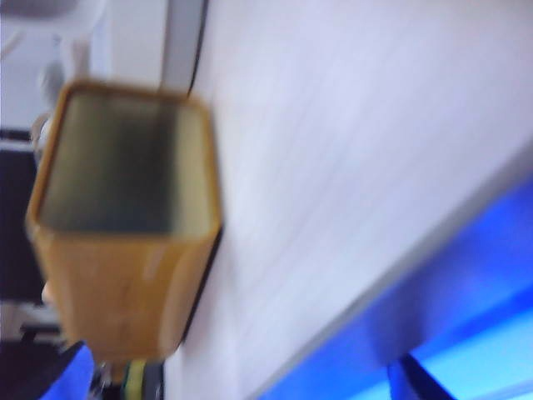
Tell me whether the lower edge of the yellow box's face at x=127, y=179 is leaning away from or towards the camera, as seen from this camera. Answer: towards the camera
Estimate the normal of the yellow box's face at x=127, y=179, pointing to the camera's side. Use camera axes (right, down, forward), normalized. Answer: (0.29, -0.61, -0.74)
